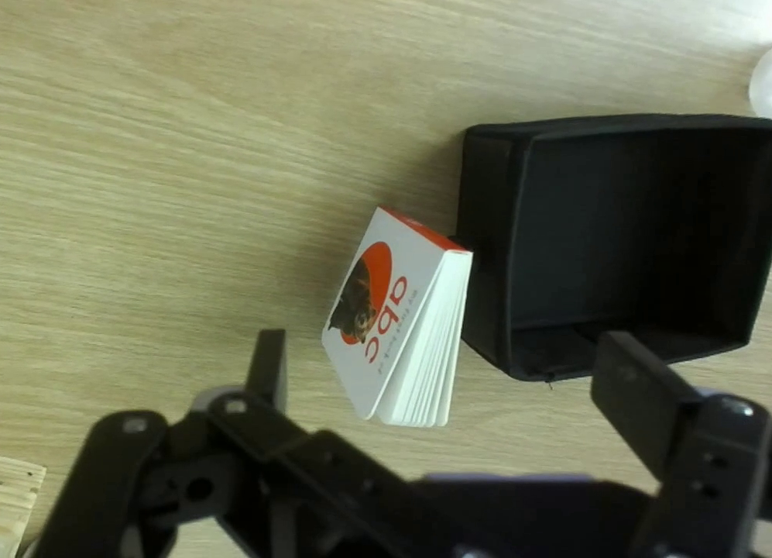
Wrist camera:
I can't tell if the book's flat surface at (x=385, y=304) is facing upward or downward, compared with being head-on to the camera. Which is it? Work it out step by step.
Normal (right, down, forward): x=-0.86, y=-0.31, z=-0.40
Result: Upward.
